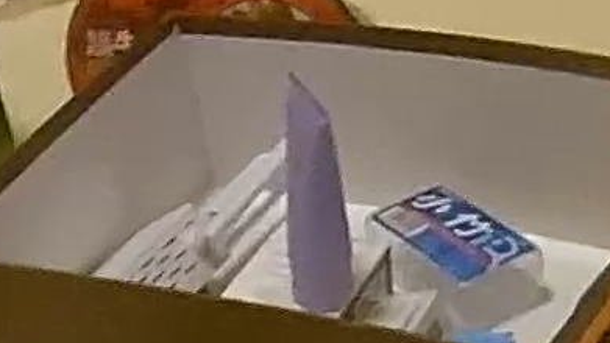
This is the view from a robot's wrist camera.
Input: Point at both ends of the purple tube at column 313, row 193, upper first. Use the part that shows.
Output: column 302, row 75 and column 322, row 313
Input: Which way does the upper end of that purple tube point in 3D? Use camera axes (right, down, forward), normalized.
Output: (-0.06, -0.83, -0.55)
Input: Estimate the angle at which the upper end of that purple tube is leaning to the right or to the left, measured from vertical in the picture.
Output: Left by 5 deg.
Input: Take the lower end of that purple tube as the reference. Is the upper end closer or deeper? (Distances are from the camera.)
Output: Closer.
